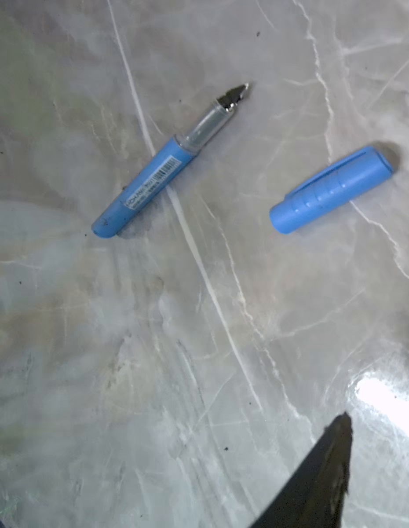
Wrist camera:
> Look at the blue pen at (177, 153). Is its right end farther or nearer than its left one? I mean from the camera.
Nearer
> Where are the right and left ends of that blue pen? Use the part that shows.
(248, 83) and (96, 235)
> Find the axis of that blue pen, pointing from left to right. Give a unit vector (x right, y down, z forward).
[0.54, -0.54, -0.65]
